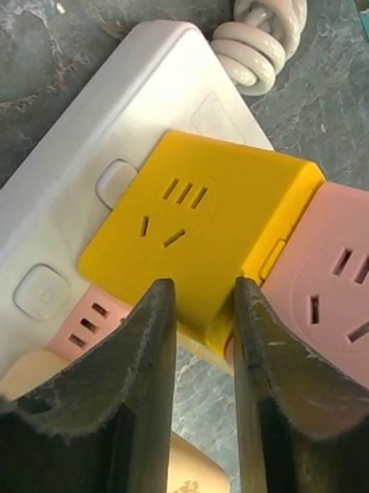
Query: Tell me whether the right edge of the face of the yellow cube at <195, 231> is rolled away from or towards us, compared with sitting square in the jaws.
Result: Towards us
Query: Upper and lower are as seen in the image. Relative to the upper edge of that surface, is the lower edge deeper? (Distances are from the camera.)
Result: No
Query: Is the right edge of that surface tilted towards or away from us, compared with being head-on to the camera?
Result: Towards us
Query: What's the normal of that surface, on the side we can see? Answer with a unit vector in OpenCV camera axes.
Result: [-0.54, -0.42, -0.73]
